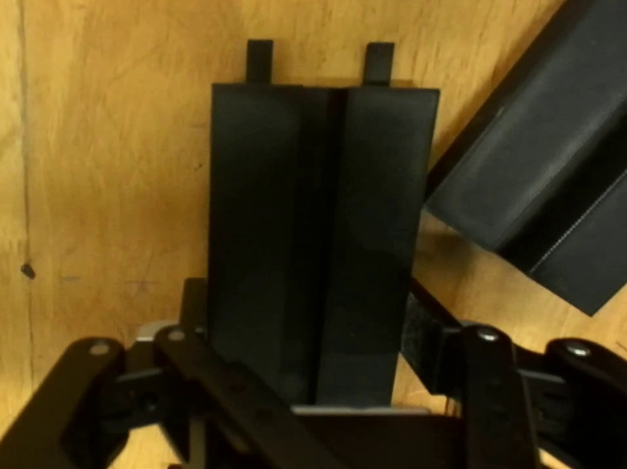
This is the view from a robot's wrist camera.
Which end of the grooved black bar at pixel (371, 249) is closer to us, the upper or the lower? upper
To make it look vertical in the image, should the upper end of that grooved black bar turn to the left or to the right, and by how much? turn it left by 6°
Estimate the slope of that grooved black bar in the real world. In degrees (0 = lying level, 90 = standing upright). 2°
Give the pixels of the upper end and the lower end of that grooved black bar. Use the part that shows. (388, 87) and (355, 411)
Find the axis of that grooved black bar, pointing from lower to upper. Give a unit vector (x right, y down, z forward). (0.05, -0.95, -0.32)
